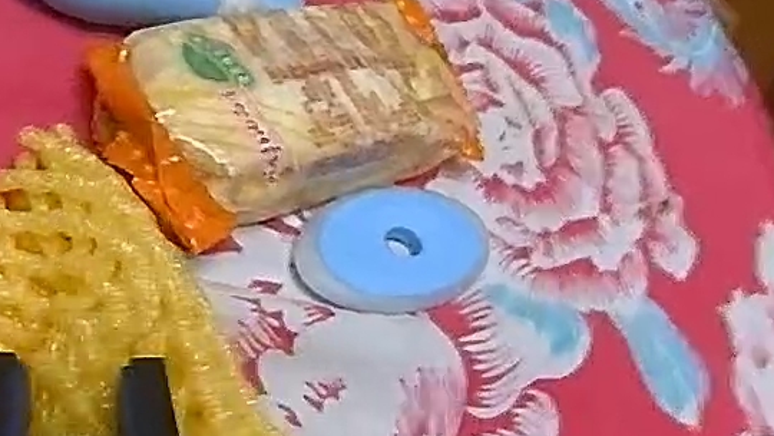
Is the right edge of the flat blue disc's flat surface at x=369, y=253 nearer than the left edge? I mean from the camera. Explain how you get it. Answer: Normal (right, down, forward): [0.54, -0.54, -0.64]
Result: Nope
